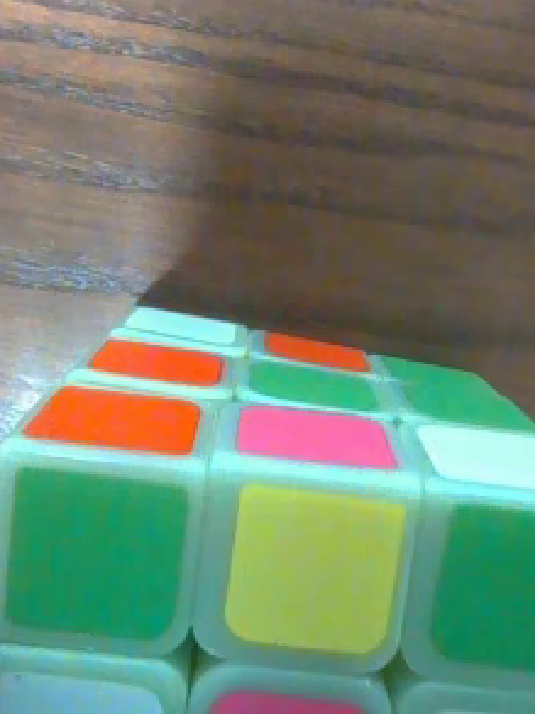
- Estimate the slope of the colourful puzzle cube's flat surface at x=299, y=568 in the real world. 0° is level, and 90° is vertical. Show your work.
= Normal (right, down, forward): (0.04, 0.22, -0.97)
Up: (0.01, 0.23, -0.97)
Result: 1 degree.
